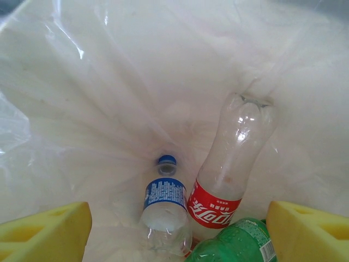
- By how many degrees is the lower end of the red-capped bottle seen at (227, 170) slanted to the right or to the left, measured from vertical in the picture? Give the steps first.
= Ends: lower (195, 244); upper (257, 98)
Result: 23° left
